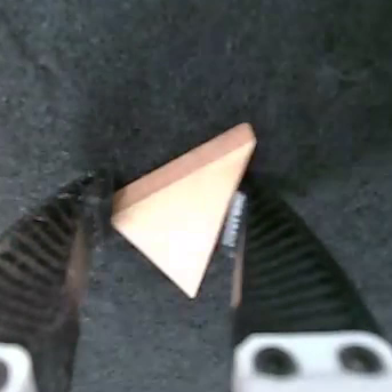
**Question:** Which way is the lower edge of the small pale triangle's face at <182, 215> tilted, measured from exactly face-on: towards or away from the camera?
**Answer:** Away

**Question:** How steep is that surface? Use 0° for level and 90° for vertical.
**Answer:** 2°

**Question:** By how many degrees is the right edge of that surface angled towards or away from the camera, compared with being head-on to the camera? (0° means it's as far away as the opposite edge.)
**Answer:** Away by 2°

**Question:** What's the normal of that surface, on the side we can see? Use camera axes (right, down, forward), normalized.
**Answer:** x=0.05, y=0.69, z=-0.72

